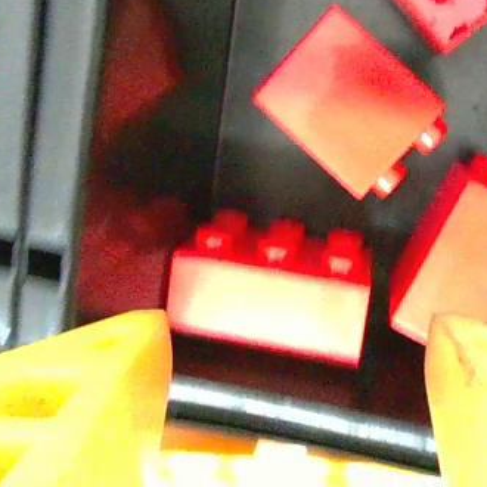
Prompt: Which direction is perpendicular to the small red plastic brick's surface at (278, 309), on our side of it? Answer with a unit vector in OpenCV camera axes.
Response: [-0.23, 0.24, -0.94]

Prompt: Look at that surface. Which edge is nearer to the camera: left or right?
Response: the right edge

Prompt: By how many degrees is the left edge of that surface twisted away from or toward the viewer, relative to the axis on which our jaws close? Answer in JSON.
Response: {"direction": "away", "degrees": 8}

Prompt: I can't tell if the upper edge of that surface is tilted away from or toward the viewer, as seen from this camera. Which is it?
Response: toward

